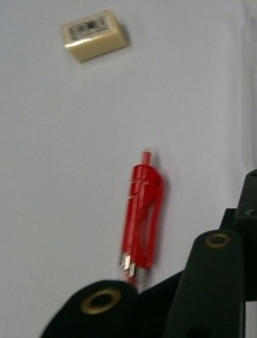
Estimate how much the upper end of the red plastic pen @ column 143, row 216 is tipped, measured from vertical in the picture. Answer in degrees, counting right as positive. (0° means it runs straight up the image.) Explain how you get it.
Ends: upper column 152, row 152; lower column 133, row 285
Result: 8

